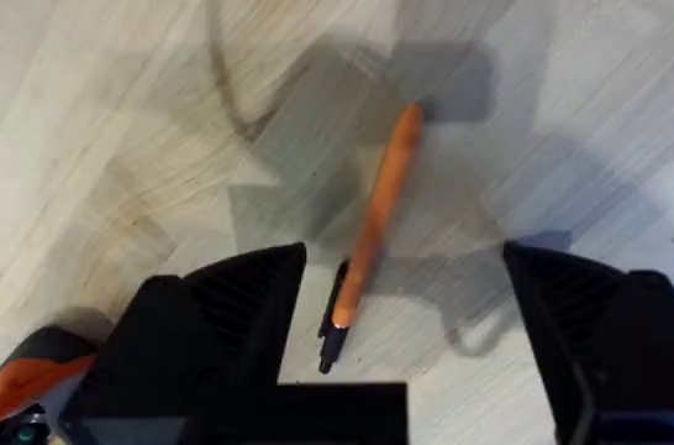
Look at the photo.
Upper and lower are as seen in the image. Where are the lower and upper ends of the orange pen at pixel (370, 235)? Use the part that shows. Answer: (320, 370) and (418, 104)
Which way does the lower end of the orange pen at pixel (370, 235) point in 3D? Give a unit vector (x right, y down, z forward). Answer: (-0.28, 0.86, 0.42)
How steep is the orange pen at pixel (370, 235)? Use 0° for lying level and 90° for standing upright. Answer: 2 deg.
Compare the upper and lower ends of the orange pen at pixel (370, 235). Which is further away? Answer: Lower.
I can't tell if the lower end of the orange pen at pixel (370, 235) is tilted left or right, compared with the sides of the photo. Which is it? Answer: Left.
